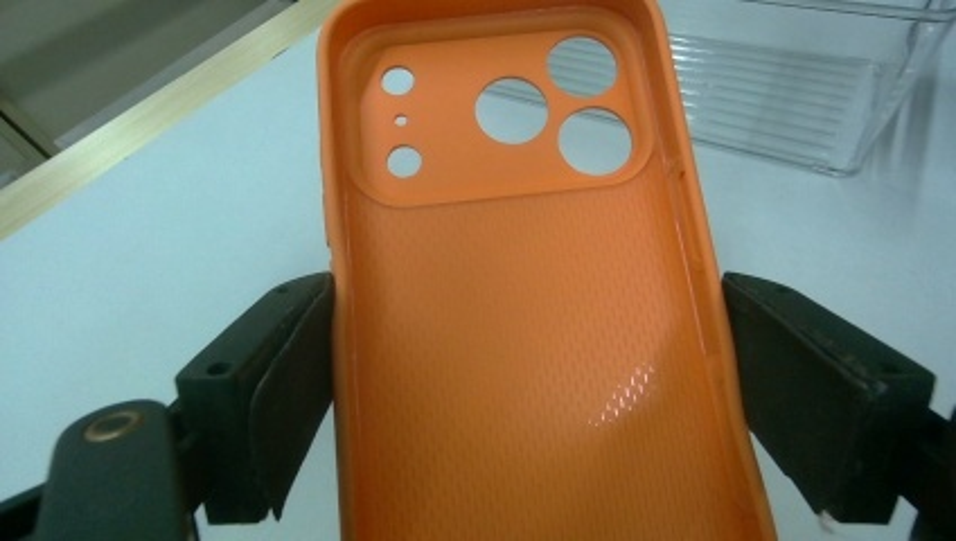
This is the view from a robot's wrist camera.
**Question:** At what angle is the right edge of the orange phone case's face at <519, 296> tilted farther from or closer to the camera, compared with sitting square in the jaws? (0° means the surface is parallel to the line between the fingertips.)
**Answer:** 1° closer

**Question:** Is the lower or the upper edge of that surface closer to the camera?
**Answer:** lower

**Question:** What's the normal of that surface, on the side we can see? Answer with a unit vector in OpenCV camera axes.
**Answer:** [-0.02, -0.21, -0.98]

